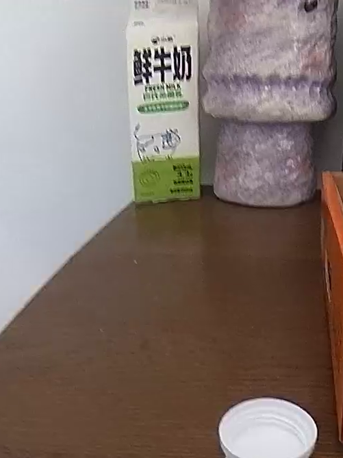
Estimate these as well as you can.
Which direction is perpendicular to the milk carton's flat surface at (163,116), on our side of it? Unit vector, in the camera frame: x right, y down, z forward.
(-0.03, 0.32, -0.95)
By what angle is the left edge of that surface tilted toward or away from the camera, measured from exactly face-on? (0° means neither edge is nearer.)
Away by 3 deg.
